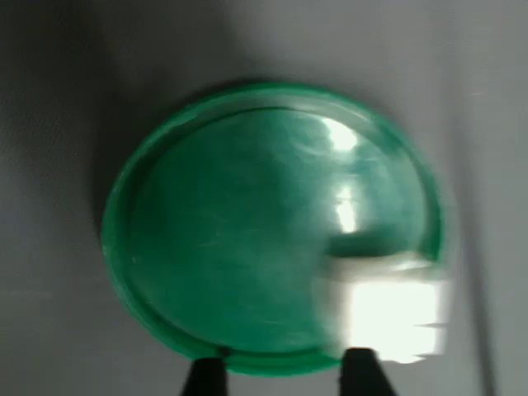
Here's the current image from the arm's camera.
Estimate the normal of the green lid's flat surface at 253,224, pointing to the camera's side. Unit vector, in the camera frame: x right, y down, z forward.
(0.04, 0.42, -0.91)
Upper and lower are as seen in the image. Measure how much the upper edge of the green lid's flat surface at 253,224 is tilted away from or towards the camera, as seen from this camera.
Towards the camera by 28°
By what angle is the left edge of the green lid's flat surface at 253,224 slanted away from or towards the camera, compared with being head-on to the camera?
Towards the camera by 1°
